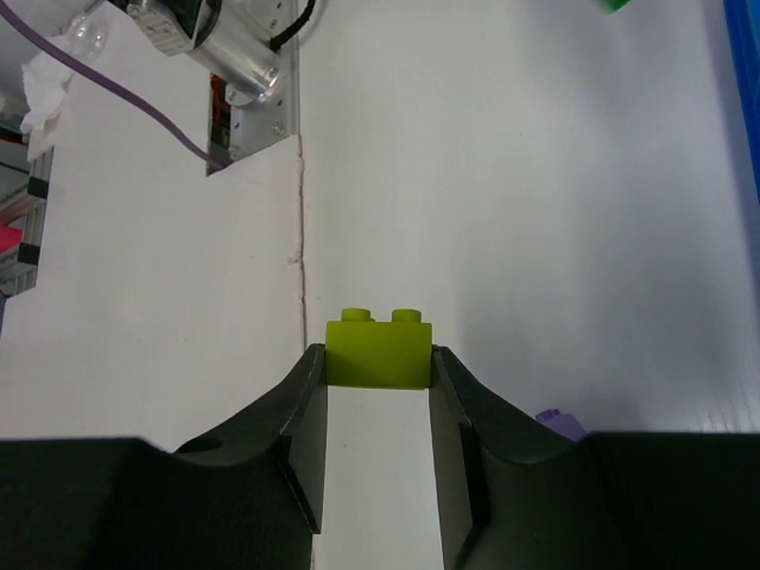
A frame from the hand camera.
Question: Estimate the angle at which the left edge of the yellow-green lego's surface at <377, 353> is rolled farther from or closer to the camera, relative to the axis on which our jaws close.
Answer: farther from the camera by 4 deg

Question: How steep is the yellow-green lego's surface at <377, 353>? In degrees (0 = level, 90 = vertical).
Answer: 27 deg

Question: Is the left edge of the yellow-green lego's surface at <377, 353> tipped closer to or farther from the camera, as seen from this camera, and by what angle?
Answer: farther from the camera by 5 deg

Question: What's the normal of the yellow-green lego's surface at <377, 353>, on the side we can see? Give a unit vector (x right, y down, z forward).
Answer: [-0.09, -0.16, -0.98]

